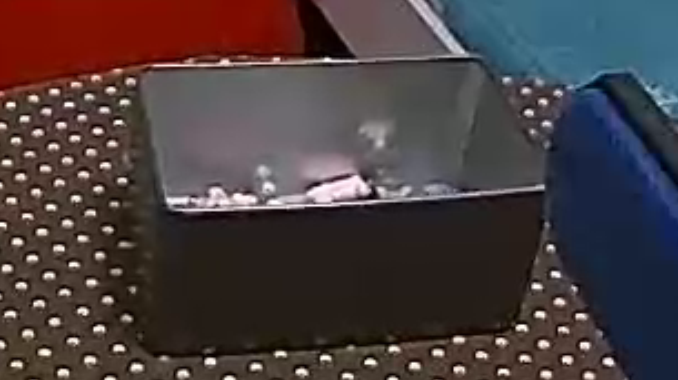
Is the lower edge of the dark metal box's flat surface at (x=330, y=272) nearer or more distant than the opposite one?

more distant

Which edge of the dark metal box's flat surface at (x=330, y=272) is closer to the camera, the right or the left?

left

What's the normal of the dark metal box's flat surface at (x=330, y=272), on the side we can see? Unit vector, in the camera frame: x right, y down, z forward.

(0.23, 0.59, -0.77)

